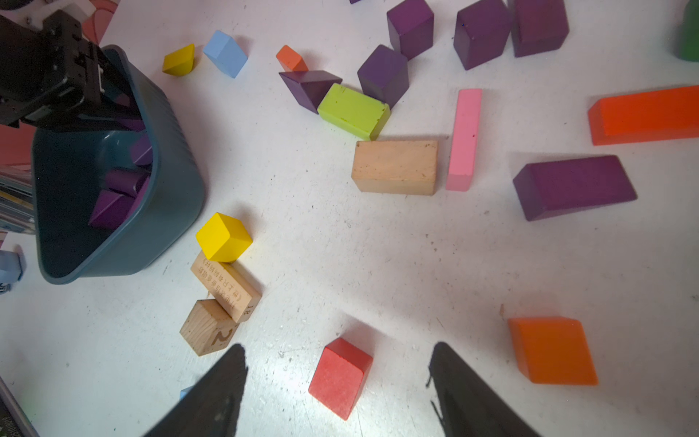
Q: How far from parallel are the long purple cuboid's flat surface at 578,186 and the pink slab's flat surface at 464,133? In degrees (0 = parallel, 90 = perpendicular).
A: 20°.
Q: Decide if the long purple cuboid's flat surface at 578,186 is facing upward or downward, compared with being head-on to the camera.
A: Upward.
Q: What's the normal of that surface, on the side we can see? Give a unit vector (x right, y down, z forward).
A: x=0.03, y=-0.26, z=-0.97
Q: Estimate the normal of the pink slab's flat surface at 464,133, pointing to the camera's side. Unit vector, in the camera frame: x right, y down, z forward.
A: x=-0.32, y=-0.22, z=-0.92
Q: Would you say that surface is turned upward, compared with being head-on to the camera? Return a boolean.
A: True
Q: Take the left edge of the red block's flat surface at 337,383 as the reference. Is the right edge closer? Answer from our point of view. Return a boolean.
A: True
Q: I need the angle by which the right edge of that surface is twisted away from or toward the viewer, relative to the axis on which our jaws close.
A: 19° toward the viewer.
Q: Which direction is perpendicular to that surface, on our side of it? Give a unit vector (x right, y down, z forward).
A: x=-0.28, y=-0.22, z=-0.93
